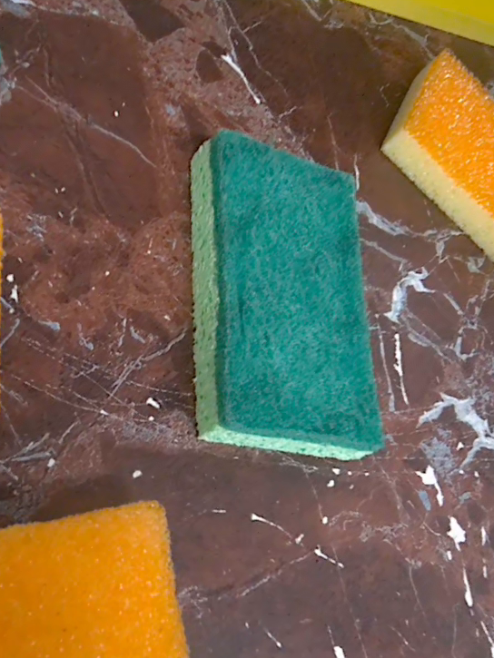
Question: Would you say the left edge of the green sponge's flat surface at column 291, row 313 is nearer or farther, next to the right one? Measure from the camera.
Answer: Nearer

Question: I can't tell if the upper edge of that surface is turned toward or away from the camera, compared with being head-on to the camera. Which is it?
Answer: Away

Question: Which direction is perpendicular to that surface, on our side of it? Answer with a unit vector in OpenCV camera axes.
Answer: x=0.55, y=-0.38, z=-0.74

